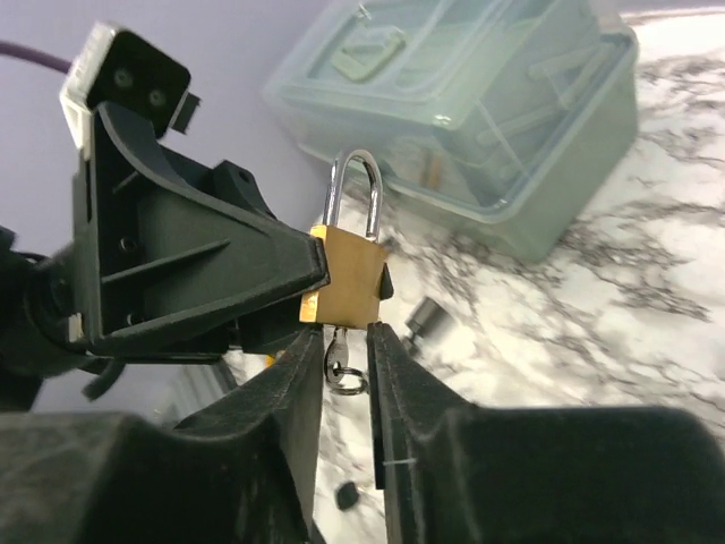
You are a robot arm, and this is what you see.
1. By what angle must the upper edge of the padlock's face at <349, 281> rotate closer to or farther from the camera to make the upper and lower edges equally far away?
turn it farther from the camera by 1°
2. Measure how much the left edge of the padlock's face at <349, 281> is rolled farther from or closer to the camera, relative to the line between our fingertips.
closer to the camera by 55°
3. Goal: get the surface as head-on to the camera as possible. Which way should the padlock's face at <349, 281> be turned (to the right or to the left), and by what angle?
turn it to the left by 52°
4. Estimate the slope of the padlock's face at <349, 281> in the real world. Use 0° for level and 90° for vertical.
83°
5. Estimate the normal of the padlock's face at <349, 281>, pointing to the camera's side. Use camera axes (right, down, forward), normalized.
(0.81, 0.00, -0.59)
